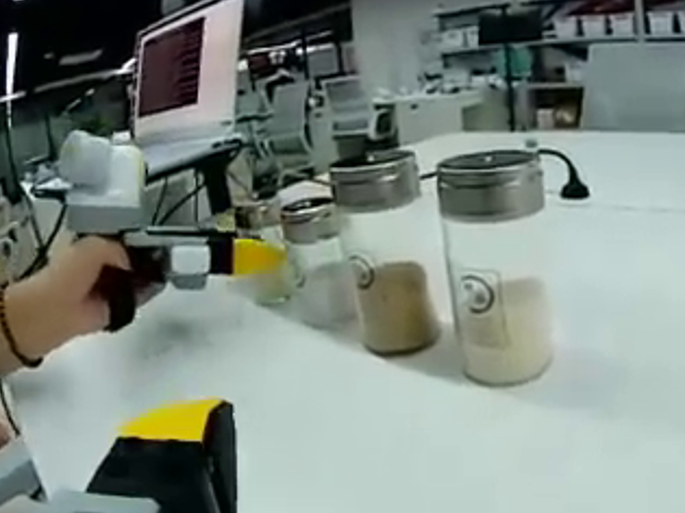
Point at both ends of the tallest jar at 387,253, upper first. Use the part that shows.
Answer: 371,153 and 406,351
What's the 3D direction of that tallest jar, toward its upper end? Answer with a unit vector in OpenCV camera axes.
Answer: (-0.19, -0.91, -0.36)
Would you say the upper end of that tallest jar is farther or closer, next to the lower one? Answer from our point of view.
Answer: closer
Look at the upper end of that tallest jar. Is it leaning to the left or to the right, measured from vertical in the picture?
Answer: to the left
